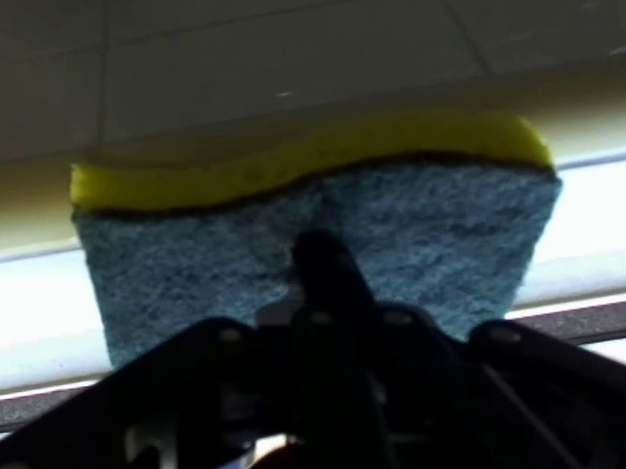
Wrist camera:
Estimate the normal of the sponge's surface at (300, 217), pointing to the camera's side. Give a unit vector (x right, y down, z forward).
(0.19, 0.61, -0.77)

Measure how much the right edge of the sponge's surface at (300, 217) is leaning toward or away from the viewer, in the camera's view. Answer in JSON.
{"direction": "away", "degrees": 12}

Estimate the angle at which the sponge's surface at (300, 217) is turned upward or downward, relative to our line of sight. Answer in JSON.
{"direction": "down", "degrees": 37}

